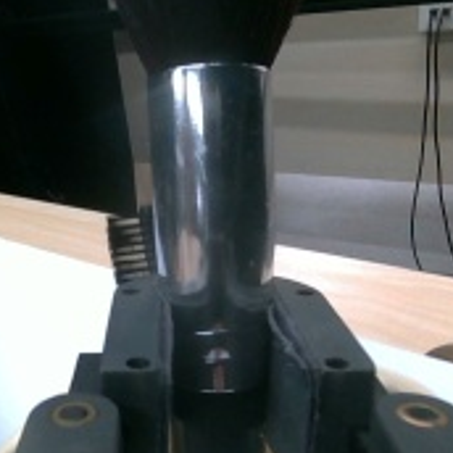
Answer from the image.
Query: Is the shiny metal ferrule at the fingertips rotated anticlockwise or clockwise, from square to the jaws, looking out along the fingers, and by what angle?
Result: 5 degrees anticlockwise
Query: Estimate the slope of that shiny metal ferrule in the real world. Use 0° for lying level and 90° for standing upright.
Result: 72 degrees
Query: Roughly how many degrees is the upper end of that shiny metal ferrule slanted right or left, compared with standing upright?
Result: 6 degrees right
